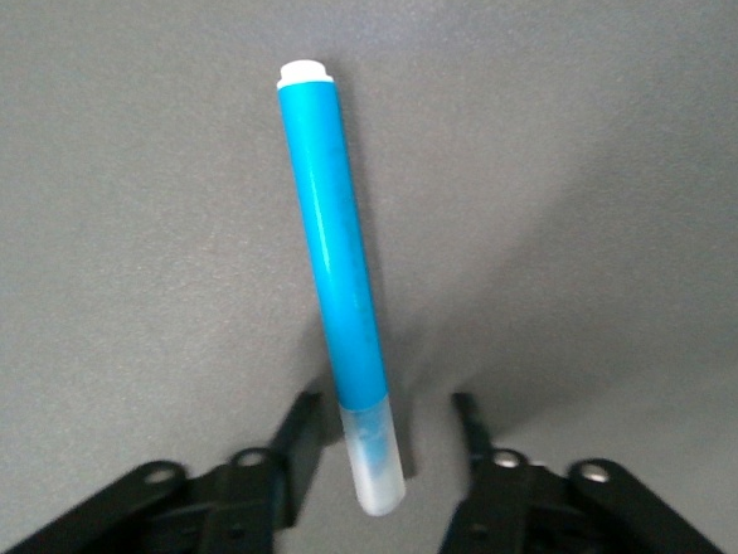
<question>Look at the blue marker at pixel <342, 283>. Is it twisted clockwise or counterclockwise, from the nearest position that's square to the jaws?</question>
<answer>CCW</answer>
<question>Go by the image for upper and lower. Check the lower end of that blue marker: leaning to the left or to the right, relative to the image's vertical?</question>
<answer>right</answer>
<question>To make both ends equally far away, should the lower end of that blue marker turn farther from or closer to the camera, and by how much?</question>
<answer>turn it closer to the camera by 16°</answer>
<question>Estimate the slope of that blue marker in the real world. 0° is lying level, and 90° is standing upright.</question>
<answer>2°</answer>
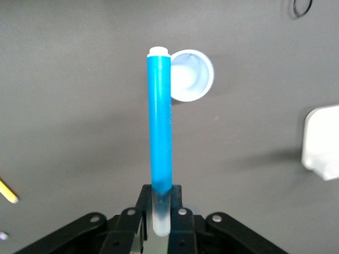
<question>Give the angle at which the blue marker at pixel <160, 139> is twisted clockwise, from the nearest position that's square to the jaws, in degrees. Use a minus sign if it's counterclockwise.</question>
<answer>0</answer>
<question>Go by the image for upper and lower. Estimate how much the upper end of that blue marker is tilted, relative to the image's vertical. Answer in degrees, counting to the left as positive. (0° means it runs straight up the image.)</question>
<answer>1</answer>
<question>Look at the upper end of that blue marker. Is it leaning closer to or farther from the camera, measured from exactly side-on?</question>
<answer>closer</answer>
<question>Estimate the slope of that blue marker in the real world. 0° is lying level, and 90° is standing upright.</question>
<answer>7°</answer>
